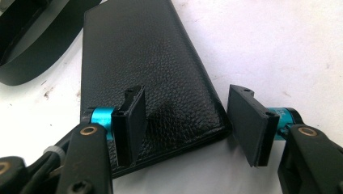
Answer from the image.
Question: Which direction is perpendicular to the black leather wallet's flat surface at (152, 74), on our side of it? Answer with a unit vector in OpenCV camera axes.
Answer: x=-0.33, y=-0.43, z=-0.84

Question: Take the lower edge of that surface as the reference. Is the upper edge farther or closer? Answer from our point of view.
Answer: Farther

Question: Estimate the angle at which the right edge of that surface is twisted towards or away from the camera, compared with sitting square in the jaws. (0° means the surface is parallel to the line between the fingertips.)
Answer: 19 degrees towards

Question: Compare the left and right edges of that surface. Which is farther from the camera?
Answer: Left

